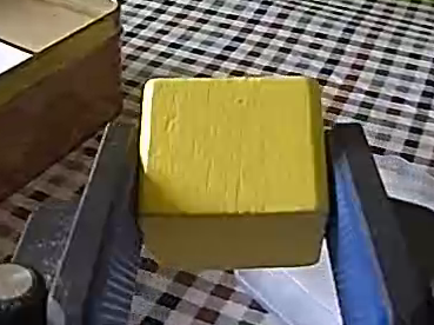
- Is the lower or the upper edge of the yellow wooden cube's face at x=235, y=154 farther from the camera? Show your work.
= Normal (right, down, forward): [-0.05, -0.41, -0.91]
Result: Upper.
